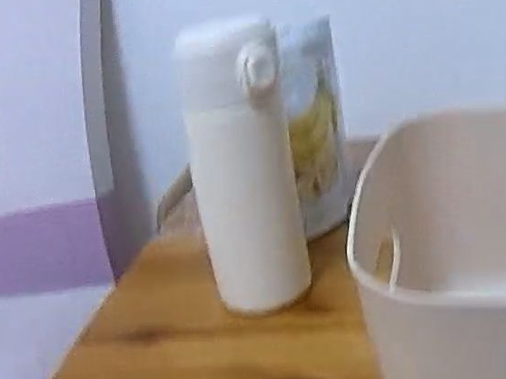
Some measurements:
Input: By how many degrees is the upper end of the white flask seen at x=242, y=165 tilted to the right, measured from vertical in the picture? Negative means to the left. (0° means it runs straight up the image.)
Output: -10
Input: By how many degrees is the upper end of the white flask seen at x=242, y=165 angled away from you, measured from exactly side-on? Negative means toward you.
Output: -23
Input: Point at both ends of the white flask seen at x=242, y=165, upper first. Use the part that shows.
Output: x=223, y=19 and x=271, y=311
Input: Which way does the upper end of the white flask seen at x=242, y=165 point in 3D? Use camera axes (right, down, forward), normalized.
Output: x=-0.18, y=-0.89, z=-0.41
